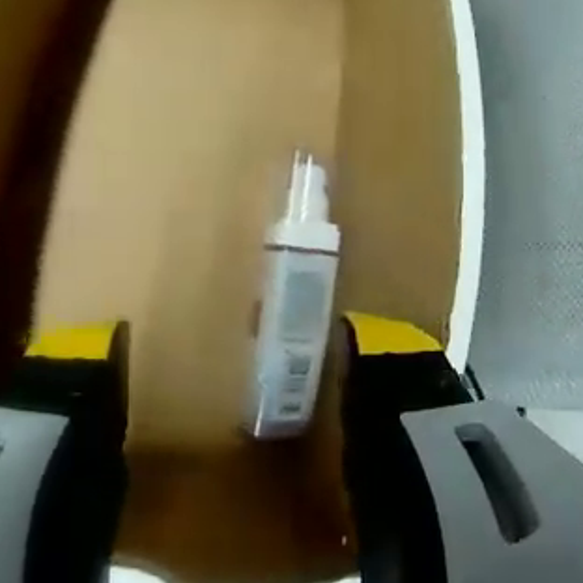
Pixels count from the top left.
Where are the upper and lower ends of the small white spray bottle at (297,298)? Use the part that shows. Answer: (311,153) and (275,440)
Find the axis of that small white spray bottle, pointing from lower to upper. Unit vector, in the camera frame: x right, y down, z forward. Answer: (0.11, -0.99, -0.01)
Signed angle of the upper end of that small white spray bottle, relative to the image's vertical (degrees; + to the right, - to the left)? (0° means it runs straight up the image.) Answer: 7
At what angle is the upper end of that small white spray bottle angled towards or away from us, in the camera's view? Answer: towards by 2°
